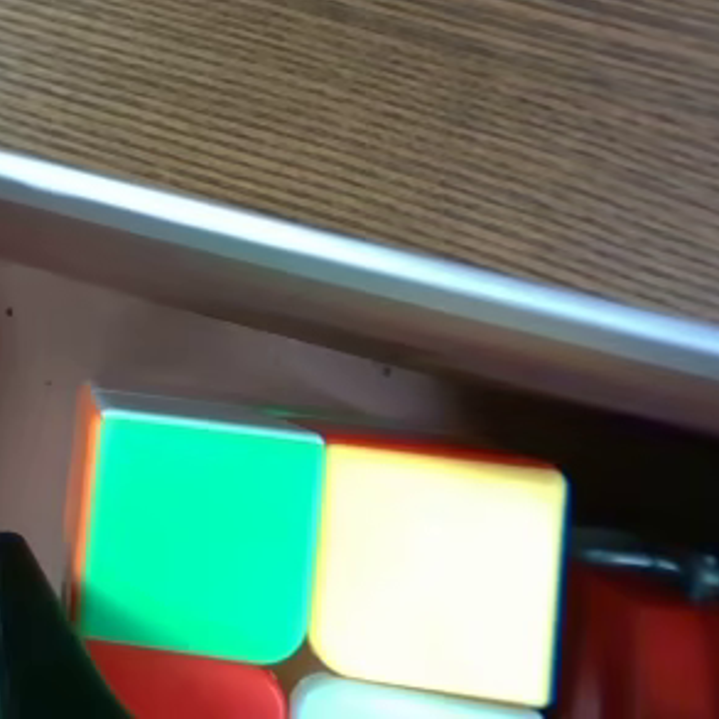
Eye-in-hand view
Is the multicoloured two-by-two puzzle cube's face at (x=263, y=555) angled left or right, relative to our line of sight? right
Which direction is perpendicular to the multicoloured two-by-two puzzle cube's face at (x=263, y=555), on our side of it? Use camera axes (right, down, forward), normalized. x=0.41, y=0.04, z=-0.91
